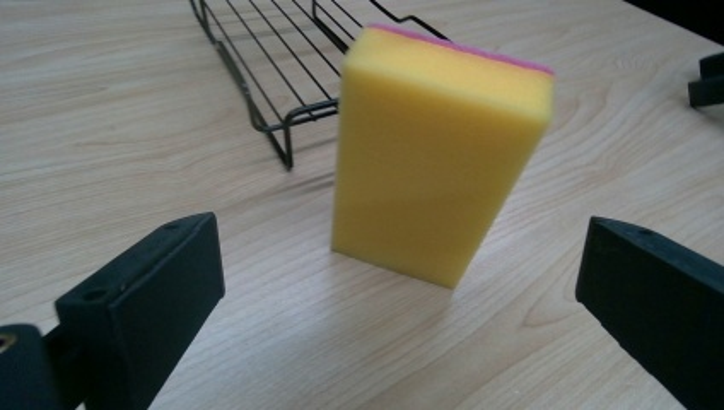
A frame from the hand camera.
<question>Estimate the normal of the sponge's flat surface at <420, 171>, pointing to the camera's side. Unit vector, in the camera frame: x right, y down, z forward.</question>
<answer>(-0.28, 0.71, -0.65)</answer>
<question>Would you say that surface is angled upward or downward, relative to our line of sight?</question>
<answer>Downward.</answer>
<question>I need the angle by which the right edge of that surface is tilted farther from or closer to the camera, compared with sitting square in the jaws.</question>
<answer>Closer to the camera by 16°.</answer>
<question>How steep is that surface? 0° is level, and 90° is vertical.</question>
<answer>89°.</answer>
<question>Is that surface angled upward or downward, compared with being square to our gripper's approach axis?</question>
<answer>Downward.</answer>
